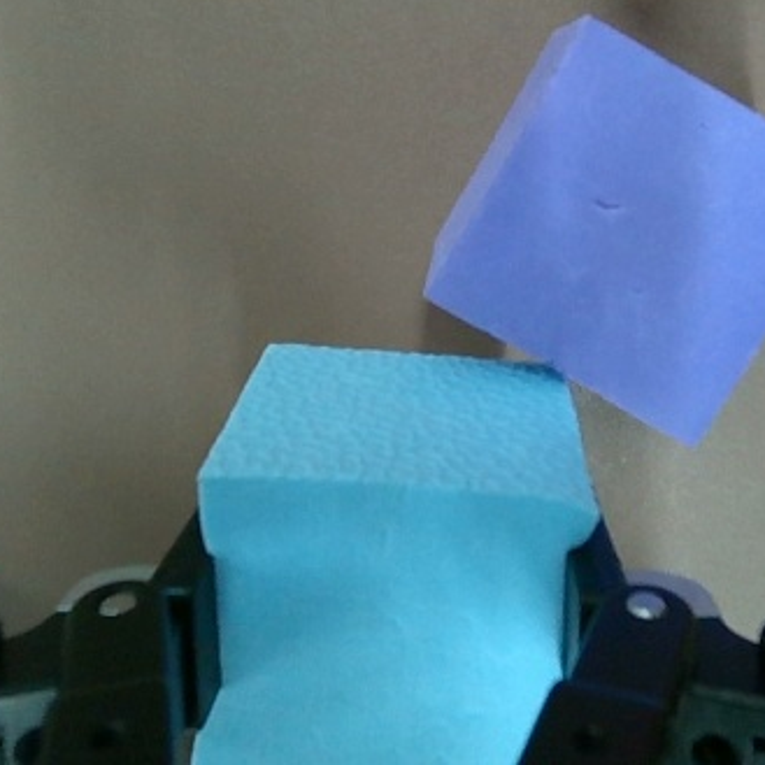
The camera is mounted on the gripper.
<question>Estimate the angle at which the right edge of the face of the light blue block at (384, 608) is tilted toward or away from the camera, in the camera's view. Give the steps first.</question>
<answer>Normal (right, down, forward): (-0.05, 0.36, -0.93)
Result: 3° toward the camera</answer>
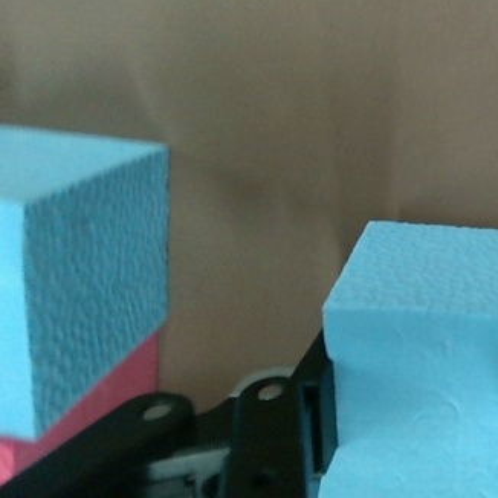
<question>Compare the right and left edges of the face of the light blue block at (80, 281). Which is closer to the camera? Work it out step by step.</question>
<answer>Normal (right, down, forward): (0.93, 0.12, -0.34)
Result: the left edge</answer>
